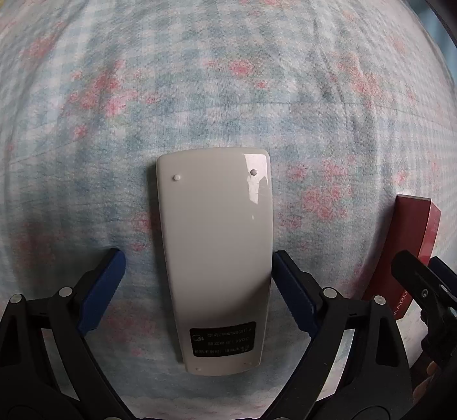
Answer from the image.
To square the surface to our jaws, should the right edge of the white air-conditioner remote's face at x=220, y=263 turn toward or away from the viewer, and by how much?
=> turn it away from the viewer by 1°
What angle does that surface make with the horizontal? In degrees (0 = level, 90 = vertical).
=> 1°
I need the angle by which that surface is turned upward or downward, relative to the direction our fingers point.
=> upward by 11°
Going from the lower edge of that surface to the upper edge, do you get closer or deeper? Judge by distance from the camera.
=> closer
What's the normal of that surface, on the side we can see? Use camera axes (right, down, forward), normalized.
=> x=0.14, y=0.14, z=-0.98
